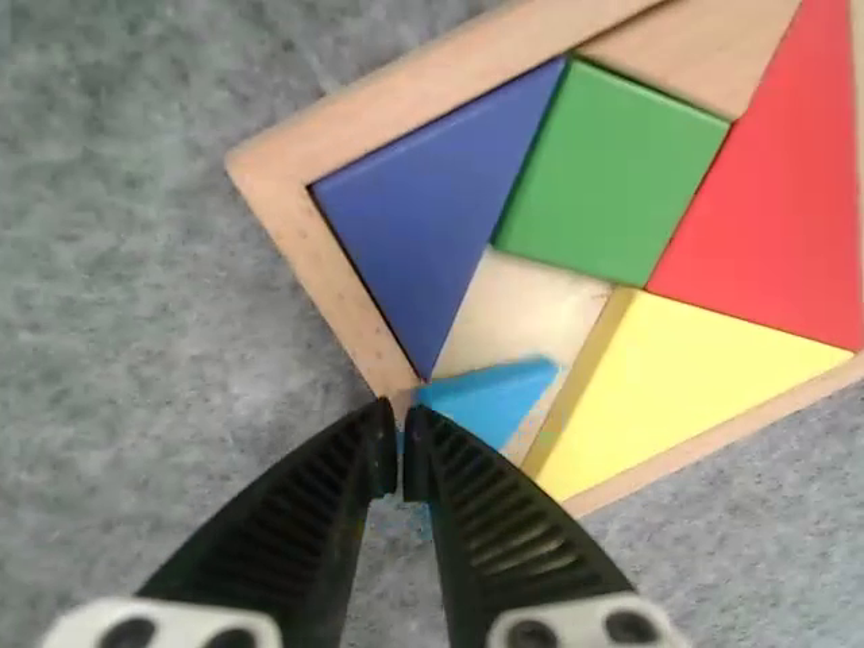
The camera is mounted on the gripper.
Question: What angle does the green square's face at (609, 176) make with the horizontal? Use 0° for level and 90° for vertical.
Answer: 1 degree

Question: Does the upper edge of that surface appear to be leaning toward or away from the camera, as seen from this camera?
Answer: toward

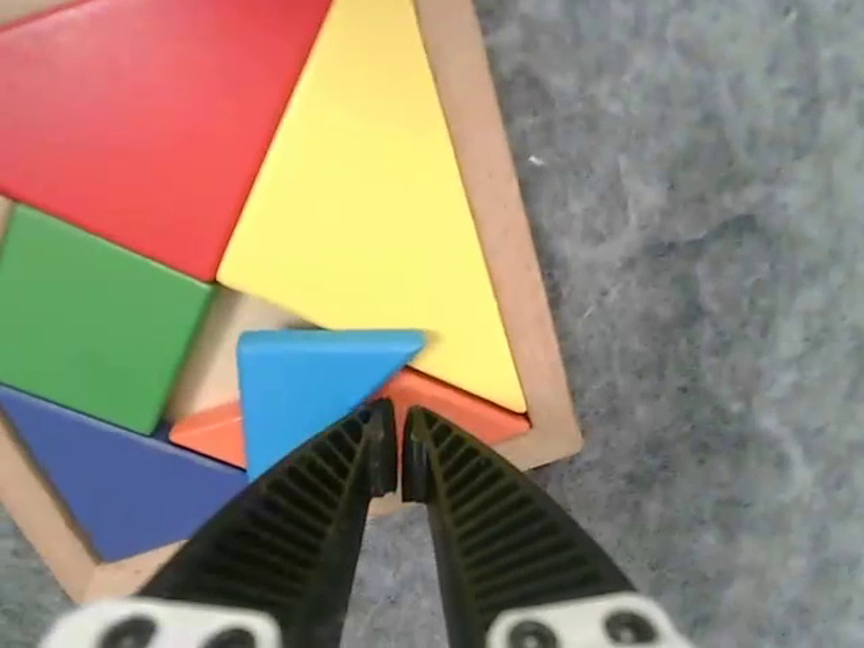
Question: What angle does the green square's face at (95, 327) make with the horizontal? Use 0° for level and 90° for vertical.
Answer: 3 degrees

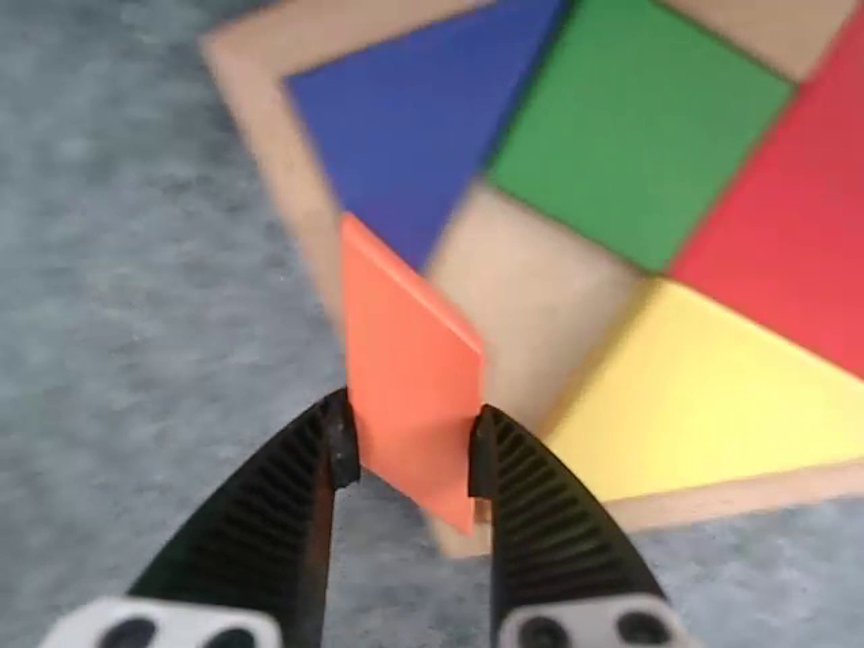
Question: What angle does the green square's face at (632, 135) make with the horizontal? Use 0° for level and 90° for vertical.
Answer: 0 degrees

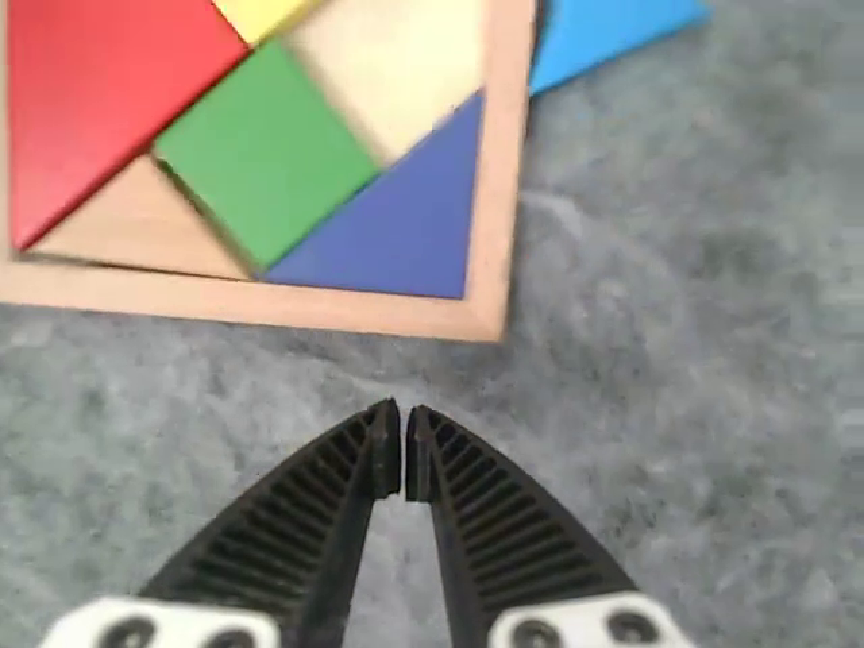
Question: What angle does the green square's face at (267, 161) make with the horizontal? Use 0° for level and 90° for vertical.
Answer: 1 degree

